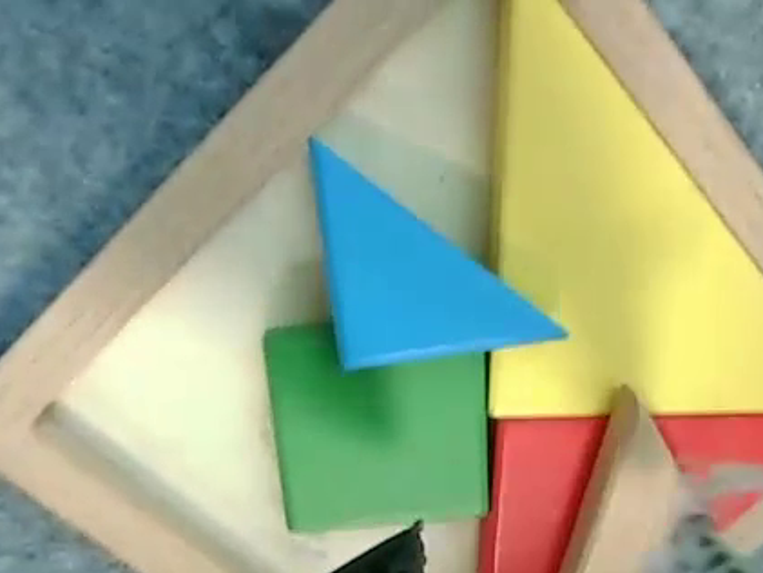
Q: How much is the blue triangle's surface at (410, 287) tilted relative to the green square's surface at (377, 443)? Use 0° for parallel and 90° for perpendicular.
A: 20 degrees
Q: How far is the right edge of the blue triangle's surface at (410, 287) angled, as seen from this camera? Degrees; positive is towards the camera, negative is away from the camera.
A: -10
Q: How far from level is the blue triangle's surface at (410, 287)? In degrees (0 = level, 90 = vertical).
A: 20 degrees
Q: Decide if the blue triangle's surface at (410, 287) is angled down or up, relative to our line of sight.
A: Up
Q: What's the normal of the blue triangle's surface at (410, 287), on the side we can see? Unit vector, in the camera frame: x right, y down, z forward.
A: x=0.14, y=-0.15, z=-0.98
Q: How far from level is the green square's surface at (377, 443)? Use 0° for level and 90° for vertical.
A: 0 degrees
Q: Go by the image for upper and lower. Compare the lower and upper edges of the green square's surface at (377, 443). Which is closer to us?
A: The upper edge
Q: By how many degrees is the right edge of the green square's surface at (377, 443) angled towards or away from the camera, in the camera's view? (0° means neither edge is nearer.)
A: Away from the camera by 5 degrees
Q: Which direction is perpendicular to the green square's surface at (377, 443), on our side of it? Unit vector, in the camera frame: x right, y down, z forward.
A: x=0.09, y=0.20, z=-0.98
